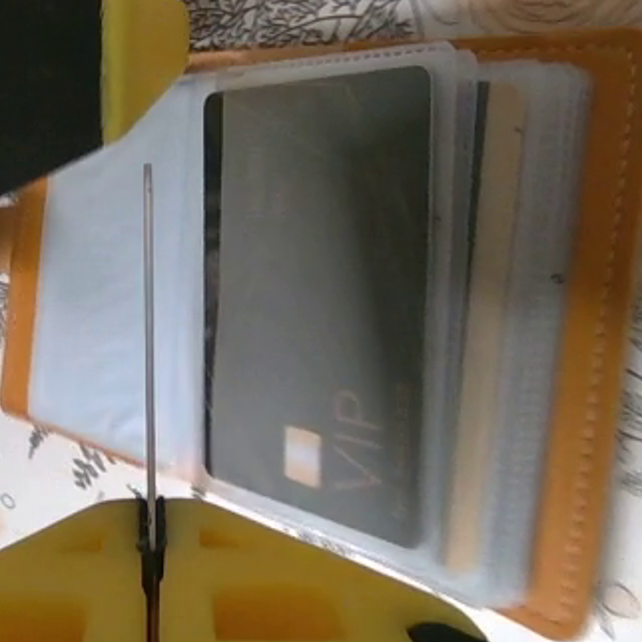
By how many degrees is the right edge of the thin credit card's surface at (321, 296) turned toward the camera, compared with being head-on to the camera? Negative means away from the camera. 33
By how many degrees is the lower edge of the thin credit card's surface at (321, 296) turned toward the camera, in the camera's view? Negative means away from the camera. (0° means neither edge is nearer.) -8
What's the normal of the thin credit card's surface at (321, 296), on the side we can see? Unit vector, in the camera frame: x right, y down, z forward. x=-0.54, y=0.14, z=-0.83
